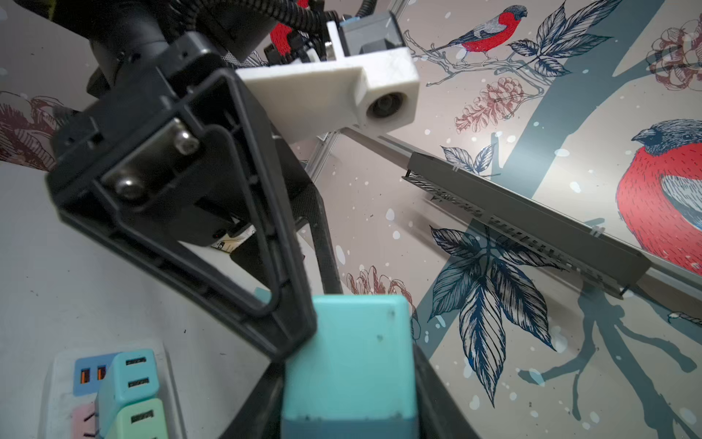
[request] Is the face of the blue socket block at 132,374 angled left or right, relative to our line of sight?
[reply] Right.
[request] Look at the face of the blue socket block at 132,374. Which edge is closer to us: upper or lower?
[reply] The lower edge.
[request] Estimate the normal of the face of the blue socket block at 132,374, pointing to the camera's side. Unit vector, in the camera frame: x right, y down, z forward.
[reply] [0.54, -0.83, -0.15]
